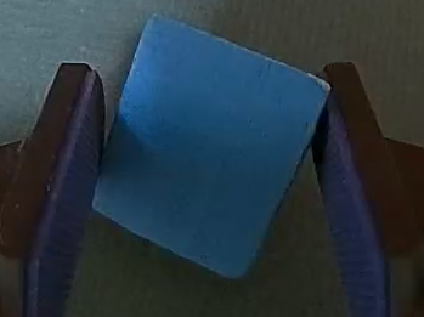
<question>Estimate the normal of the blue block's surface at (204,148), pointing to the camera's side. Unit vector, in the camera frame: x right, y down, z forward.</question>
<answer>[-0.32, 0.39, -0.86]</answer>
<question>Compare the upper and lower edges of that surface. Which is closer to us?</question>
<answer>the upper edge</answer>
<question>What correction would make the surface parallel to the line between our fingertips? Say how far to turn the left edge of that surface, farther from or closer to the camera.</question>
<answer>turn it closer to the camera by 19 degrees</answer>
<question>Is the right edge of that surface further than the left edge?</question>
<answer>no</answer>
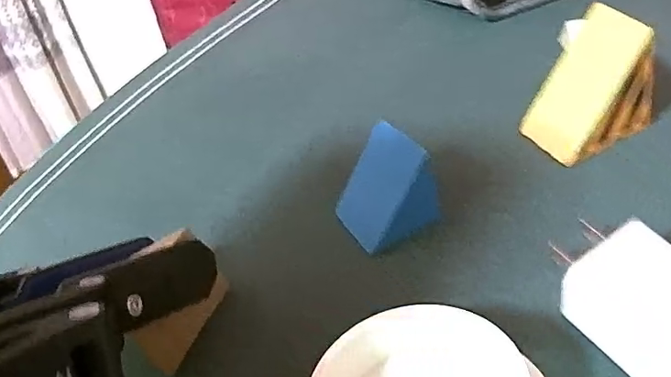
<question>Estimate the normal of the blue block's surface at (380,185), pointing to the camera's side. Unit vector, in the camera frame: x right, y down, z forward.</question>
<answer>[-0.82, -0.18, -0.54]</answer>
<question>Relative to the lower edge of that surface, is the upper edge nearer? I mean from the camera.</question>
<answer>no</answer>
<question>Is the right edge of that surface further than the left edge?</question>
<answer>no</answer>
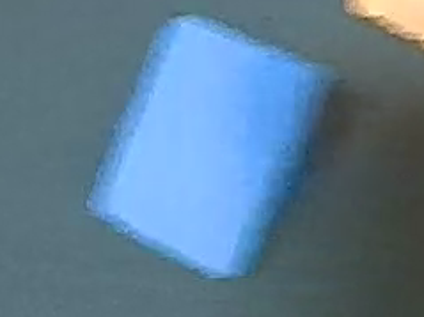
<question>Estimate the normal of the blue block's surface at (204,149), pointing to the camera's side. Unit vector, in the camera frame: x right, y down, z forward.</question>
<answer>[-0.39, -0.06, -0.92]</answer>
